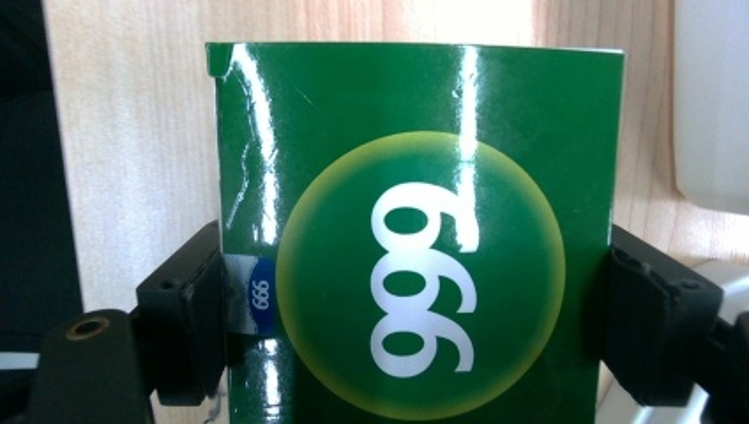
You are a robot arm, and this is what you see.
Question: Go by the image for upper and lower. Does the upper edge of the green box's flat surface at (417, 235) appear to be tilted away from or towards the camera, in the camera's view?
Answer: Towards the camera

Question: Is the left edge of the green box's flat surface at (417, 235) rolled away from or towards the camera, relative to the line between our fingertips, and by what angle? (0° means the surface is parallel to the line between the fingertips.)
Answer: 2° towards the camera

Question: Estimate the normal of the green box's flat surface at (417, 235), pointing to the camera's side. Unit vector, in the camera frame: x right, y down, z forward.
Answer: x=0.04, y=0.13, z=-0.99

